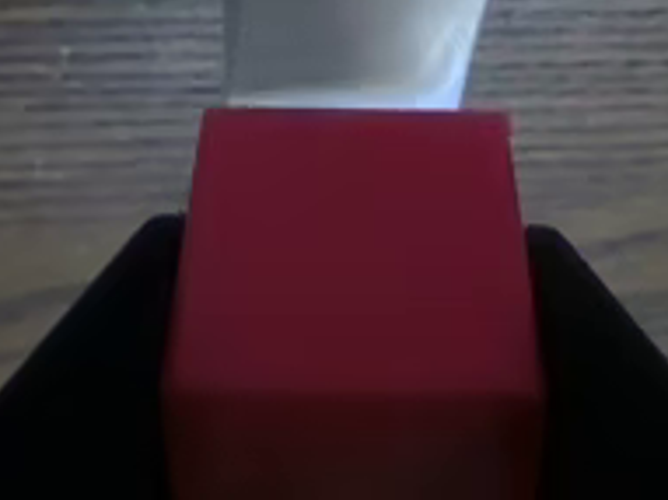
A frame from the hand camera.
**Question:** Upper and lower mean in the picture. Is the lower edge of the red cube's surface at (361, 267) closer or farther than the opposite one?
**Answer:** closer

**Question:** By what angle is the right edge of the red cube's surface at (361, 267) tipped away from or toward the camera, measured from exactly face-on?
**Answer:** 5 deg away from the camera

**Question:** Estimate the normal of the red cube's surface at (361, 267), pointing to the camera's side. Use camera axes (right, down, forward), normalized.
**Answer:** x=0.06, y=-0.61, z=-0.79

